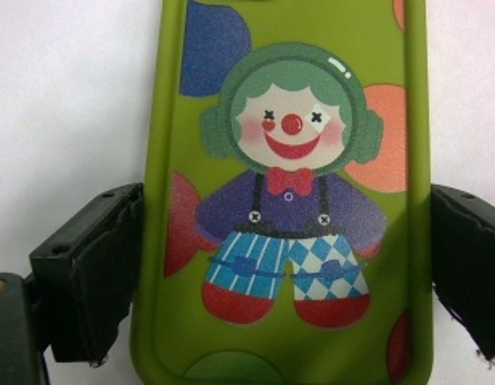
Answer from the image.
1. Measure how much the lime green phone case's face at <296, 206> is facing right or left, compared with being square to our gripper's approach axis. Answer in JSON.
{"direction": "left", "degrees": 1}
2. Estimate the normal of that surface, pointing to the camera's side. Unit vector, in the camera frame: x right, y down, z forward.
x=-0.02, y=-0.15, z=-0.99
